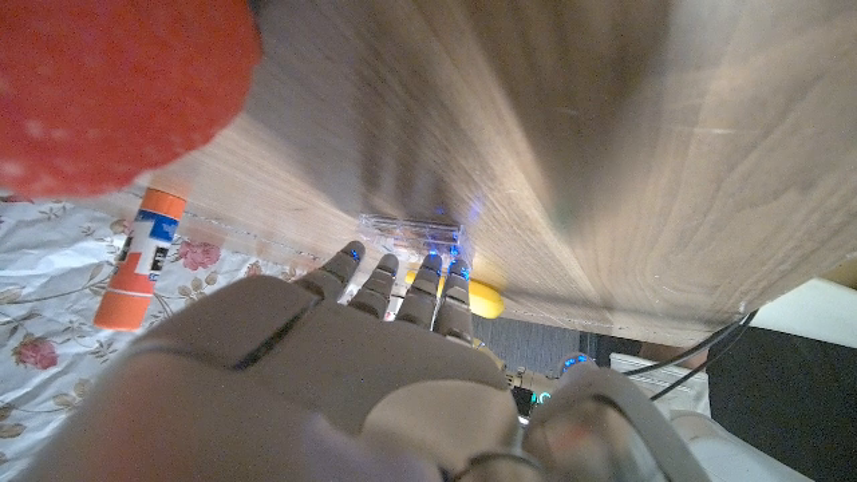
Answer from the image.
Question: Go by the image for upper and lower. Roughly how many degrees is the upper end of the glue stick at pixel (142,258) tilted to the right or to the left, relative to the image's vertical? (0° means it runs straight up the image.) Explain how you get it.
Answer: Ends: upper (168,193); lower (113,329)
Result: 22 deg right

